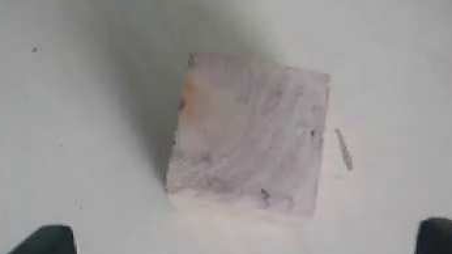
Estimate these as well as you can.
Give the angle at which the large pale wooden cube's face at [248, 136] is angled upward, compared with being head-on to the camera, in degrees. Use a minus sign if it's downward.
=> 13
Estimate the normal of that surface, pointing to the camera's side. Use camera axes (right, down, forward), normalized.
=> x=-0.02, y=-0.24, z=-0.97
